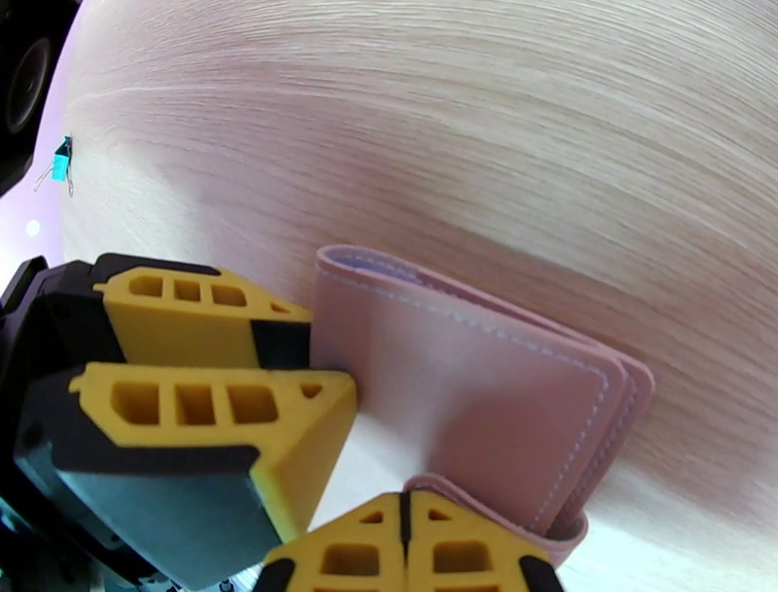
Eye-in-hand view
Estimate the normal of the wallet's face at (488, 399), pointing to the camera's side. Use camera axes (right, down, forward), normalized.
(-0.54, 0.21, -0.81)

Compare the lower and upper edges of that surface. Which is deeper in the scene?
Lower

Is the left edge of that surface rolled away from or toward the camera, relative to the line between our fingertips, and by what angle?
Away by 31 degrees

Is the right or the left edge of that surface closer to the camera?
Right

